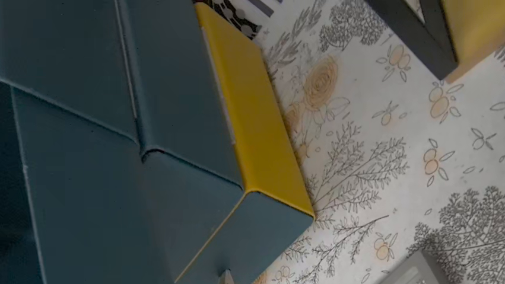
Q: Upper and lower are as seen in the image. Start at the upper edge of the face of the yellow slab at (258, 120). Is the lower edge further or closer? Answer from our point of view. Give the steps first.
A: Normal (right, down, forward): [0.61, -0.66, -0.43]
Result: closer
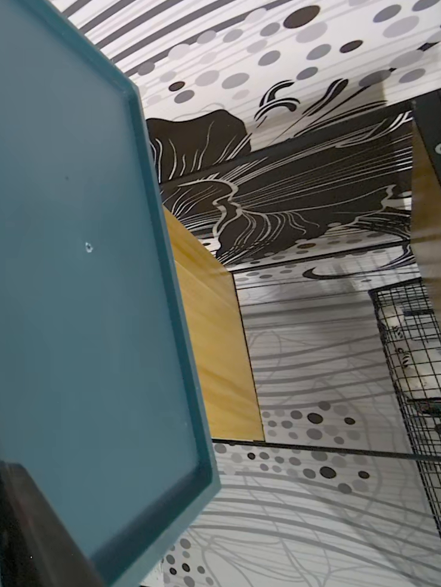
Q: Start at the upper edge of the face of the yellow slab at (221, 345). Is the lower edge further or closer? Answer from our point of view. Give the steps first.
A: Normal (right, down, forward): [0.96, -0.20, -0.19]
Result: closer
